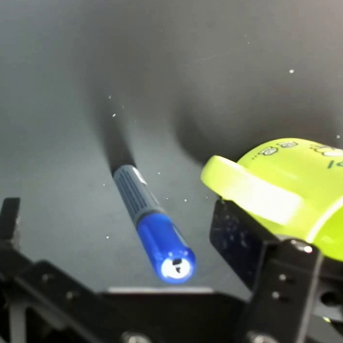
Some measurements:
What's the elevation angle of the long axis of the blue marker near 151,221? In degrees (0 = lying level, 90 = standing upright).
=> 88°
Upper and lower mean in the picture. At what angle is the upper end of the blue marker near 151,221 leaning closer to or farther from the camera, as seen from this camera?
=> 63° farther
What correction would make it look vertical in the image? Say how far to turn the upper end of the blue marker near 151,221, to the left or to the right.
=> Turn it 28° right
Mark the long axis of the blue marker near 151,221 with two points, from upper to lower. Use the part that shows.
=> 122,165 and 184,281
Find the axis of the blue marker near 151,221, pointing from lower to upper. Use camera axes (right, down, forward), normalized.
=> [-0.28, -0.32, 0.90]
